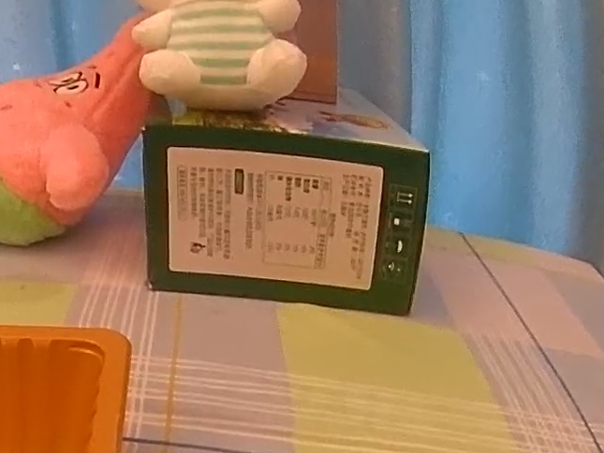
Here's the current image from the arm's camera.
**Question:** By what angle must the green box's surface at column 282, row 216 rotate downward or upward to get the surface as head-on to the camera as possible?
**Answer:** turn it 17° upward

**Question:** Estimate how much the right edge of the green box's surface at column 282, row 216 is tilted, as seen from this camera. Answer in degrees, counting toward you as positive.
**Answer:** -5

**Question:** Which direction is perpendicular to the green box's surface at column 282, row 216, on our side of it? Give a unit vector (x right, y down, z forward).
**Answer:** (0.11, 0.30, -0.95)

